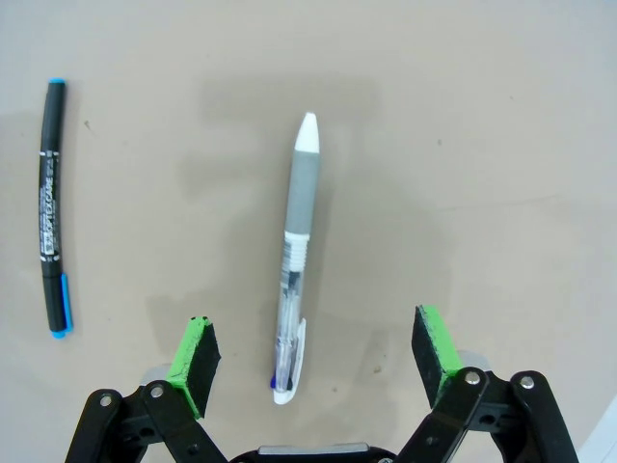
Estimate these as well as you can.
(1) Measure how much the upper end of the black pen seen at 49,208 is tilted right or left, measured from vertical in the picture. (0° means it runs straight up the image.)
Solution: Left by 1°
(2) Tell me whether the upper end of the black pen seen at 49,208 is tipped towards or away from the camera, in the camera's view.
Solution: Towards the camera
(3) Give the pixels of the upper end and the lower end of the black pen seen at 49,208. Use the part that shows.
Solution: 58,79 and 63,337
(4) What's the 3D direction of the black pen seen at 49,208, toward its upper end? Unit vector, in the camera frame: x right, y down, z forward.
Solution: (0.13, -0.97, -0.22)
